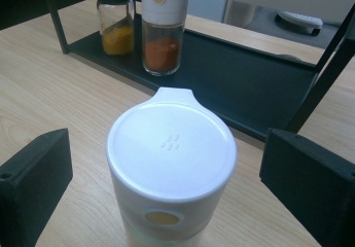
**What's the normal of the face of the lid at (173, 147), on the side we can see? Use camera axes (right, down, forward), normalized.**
x=0.10, y=-0.67, z=-0.73

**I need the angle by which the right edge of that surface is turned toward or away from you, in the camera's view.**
away from me by 7 degrees

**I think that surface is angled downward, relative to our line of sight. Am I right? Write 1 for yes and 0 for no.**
0

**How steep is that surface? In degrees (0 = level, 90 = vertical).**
2 degrees

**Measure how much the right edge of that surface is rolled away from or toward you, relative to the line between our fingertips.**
0 degrees

